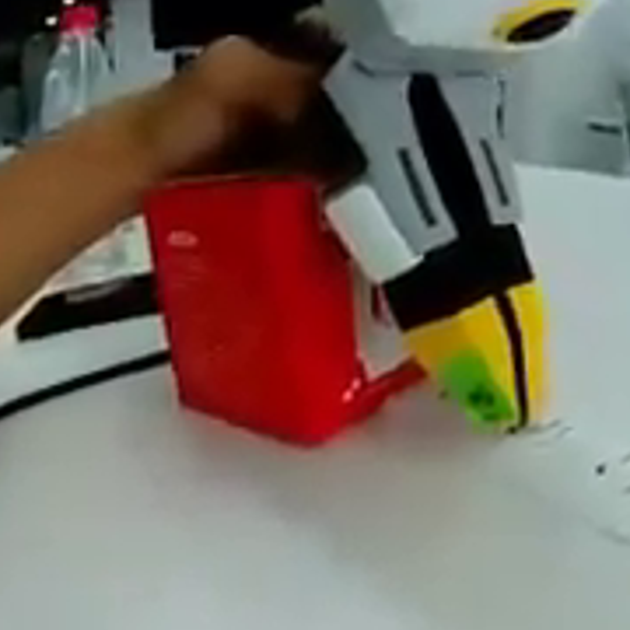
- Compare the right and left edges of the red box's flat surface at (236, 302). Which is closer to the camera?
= The right edge
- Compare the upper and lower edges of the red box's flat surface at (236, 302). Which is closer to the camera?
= The upper edge
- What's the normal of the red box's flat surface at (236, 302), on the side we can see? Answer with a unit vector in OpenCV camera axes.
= (-0.69, 0.30, -0.66)
